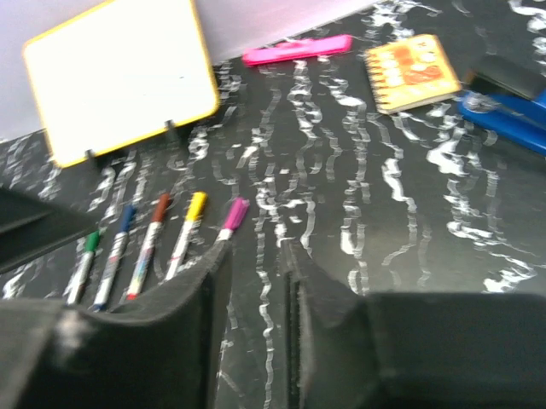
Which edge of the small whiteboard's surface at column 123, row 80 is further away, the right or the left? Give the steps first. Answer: Normal (right, down, forward): (-0.25, 0.06, -0.97)
Result: the left edge
